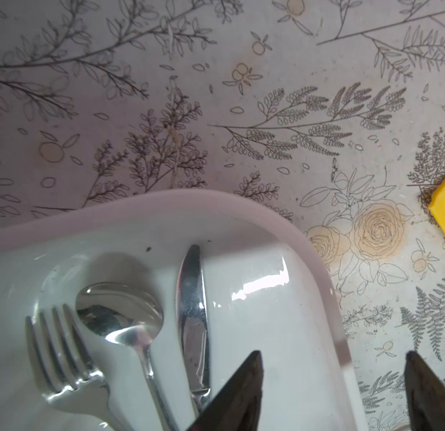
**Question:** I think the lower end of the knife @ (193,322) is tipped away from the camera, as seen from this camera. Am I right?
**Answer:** yep

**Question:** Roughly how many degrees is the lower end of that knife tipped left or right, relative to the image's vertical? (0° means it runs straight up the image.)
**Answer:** 5 degrees right

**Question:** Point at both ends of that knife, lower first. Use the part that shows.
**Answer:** (200,411) and (187,245)

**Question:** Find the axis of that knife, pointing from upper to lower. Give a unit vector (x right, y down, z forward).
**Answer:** [0.03, 0.98, 0.19]

